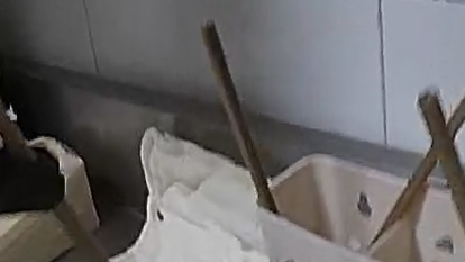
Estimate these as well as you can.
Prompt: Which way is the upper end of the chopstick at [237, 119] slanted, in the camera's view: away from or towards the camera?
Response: towards

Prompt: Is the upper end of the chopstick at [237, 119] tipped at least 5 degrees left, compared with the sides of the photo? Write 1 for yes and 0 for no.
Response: 1

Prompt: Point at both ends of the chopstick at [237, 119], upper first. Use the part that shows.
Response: [205, 22] and [272, 215]

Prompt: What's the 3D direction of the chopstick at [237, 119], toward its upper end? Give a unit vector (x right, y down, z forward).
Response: [-0.31, -0.82, -0.48]

